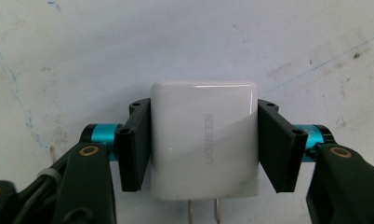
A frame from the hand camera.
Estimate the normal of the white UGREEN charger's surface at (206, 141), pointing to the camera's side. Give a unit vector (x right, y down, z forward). [0.06, 0.02, -1.00]
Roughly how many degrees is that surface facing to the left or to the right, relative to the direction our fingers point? 2 degrees right.
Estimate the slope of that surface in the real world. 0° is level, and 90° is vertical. 6 degrees.
